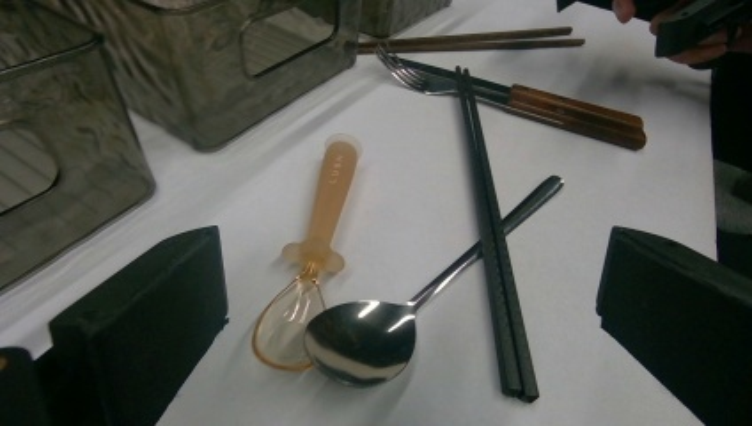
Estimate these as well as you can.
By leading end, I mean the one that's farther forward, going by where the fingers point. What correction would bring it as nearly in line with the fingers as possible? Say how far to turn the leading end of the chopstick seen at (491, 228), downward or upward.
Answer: turn it downward by 31 degrees
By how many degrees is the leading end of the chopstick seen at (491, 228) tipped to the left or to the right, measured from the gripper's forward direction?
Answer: to the right by 4 degrees
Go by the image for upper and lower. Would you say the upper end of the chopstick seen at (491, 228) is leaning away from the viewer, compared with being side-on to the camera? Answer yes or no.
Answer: yes
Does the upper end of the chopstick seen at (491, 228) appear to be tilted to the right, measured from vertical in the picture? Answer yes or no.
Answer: no
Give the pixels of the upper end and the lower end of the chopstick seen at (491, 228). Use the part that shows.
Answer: (462, 66) and (521, 402)
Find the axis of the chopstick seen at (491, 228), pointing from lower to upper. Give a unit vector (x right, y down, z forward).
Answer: x=0.06, y=-0.75, z=0.66
